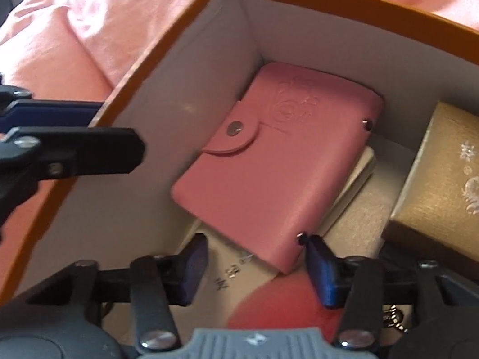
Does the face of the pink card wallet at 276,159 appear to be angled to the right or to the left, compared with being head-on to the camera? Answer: To the left
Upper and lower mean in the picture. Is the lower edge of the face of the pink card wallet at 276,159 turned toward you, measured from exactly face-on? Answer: Yes
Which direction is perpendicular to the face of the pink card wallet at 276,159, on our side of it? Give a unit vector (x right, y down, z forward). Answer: [-0.35, -0.32, -0.88]
